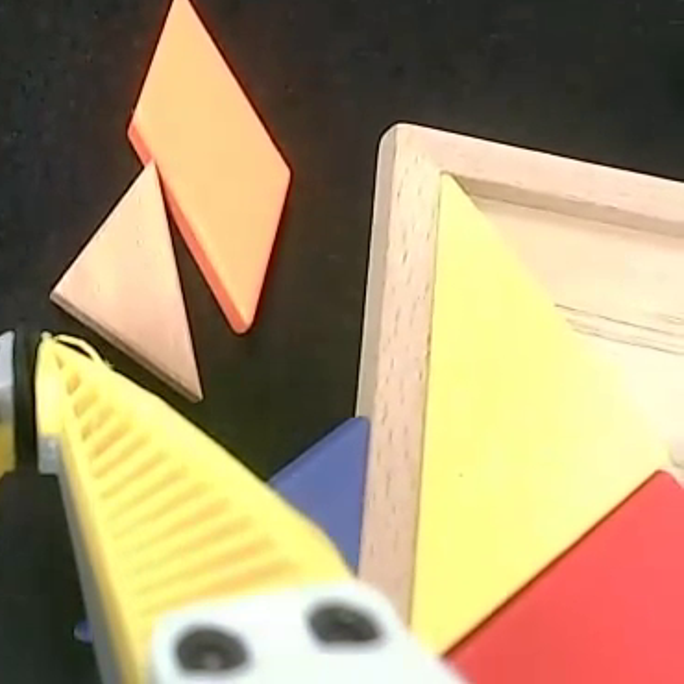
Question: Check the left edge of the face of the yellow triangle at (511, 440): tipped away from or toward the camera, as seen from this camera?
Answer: toward

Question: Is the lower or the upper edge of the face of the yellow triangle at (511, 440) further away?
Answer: upper

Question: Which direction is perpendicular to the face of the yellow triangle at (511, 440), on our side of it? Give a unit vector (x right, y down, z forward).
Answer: [0.39, -0.21, -0.90]

